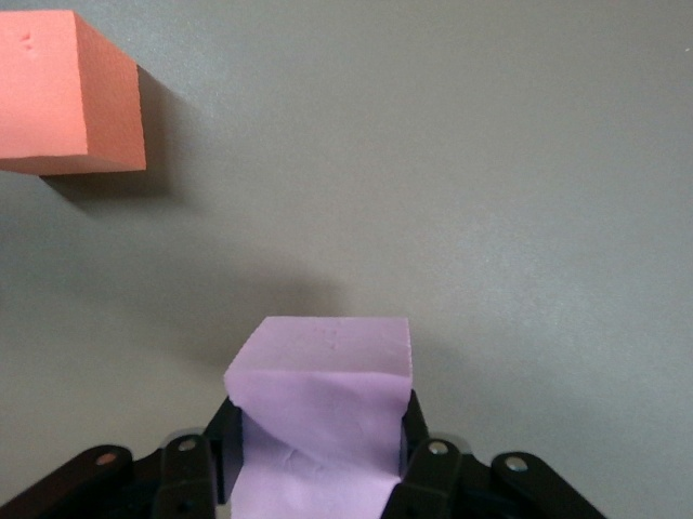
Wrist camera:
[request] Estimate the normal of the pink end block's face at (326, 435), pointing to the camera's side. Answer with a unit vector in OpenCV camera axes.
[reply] x=-0.07, y=0.14, z=-0.99
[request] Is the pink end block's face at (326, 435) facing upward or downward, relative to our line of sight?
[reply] Downward
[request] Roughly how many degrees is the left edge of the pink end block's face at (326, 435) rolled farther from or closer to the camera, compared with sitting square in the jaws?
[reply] 4° farther from the camera
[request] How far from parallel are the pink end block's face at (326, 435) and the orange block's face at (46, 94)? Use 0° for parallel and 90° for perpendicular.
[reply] 7°
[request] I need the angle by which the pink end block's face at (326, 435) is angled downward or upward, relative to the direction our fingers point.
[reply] 3° downward
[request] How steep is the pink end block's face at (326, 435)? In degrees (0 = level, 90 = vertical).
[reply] 6°
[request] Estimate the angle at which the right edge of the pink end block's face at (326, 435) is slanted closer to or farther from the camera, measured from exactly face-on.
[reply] 7° closer to the camera
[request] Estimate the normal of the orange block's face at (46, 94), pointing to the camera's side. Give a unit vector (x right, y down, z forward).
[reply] x=0.04, y=0.09, z=-1.00
